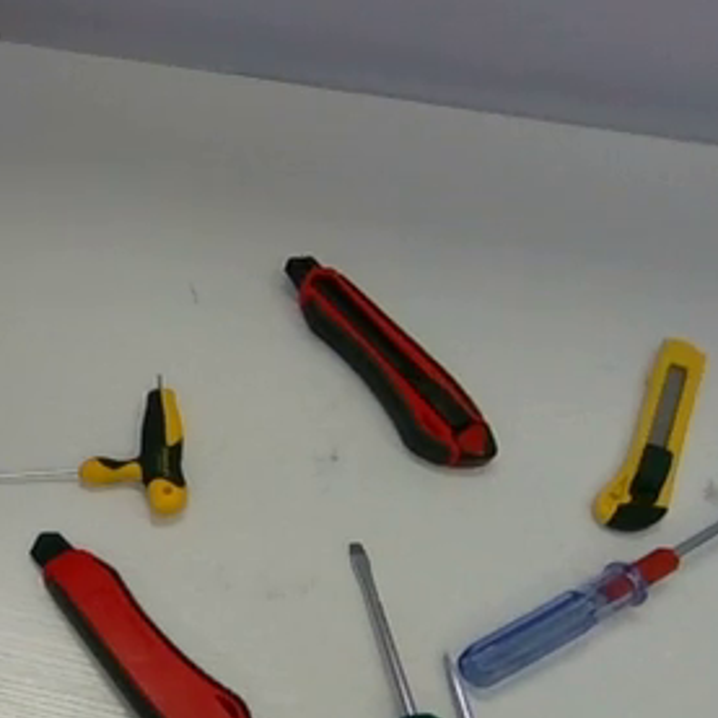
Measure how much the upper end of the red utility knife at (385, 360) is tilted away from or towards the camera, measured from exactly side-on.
24 degrees away
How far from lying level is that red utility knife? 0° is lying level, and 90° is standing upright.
1 degree
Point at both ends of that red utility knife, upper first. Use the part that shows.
(291, 258) and (480, 465)
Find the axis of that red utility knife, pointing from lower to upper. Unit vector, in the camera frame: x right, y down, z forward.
x=-0.60, y=-0.68, z=0.41
